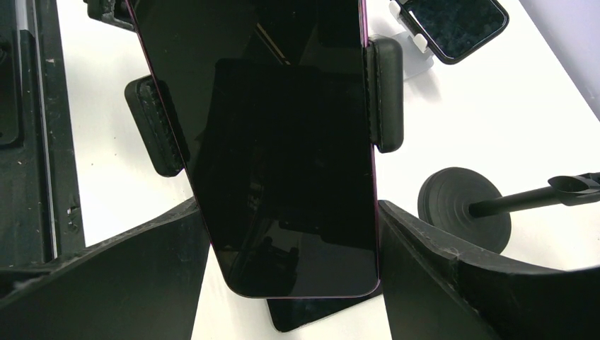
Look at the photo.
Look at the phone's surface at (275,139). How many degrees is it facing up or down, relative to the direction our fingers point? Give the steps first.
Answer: Normal (right, down, forward): x=-0.02, y=0.43, z=-0.90
Fingers: x=0.00, y=-0.77, z=0.64
Result: Up by 25 degrees.
